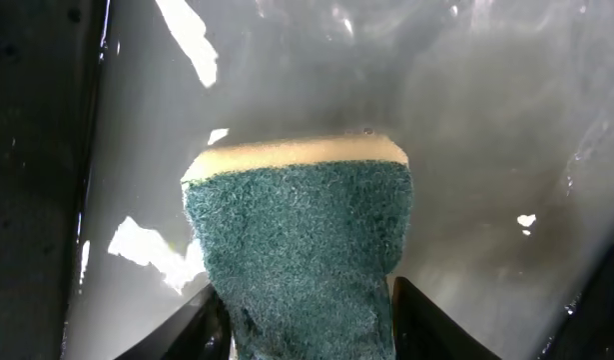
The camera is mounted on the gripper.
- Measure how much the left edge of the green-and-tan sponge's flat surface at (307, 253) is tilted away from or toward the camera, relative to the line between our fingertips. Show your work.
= Normal (right, down, forward): (-0.02, 0.28, -0.96)
Line between the fingertips: (1.00, 0.01, -0.01)
Result: 0 degrees
